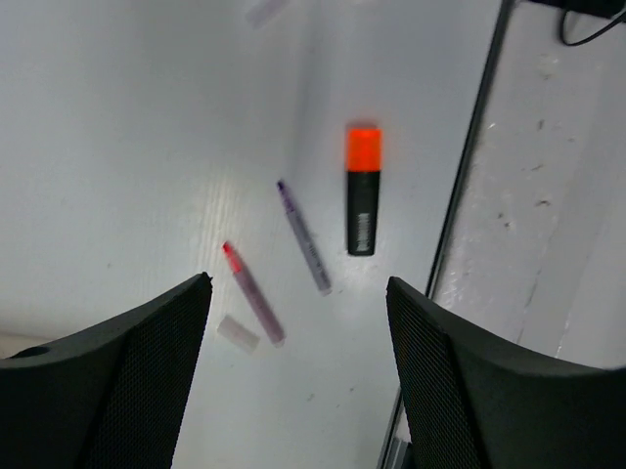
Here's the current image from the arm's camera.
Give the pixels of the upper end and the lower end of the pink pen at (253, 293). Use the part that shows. (224, 243) and (282, 344)
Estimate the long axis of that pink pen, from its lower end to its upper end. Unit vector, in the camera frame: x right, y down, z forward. (-0.42, -0.86, -0.27)
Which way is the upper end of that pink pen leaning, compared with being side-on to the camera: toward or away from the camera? toward
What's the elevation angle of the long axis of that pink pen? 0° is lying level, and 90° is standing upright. 2 degrees
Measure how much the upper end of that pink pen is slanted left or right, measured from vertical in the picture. left by 30 degrees
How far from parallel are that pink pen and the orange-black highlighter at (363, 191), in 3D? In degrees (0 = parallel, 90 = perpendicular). 26 degrees
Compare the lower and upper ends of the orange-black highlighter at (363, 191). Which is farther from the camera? lower
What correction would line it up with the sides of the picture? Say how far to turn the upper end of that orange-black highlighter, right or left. turn it left by 2 degrees
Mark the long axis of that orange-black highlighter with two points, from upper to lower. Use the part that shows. (365, 125) and (360, 255)
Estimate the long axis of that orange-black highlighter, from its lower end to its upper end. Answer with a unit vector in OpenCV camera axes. (0.01, -0.97, -0.25)
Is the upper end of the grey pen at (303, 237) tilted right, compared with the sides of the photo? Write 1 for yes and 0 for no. 0
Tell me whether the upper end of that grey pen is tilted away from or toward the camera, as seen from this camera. toward
